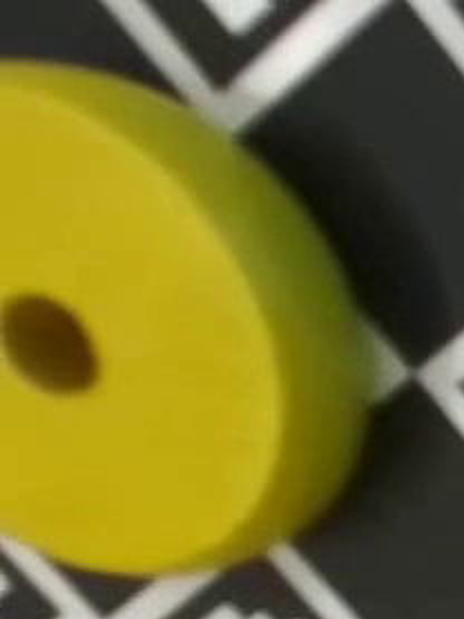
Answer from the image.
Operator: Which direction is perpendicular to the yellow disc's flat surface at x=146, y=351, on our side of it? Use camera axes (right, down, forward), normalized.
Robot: x=-0.62, y=0.13, z=-0.77
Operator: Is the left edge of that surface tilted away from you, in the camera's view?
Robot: Yep
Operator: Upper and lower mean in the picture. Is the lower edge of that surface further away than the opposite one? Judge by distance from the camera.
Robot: Yep
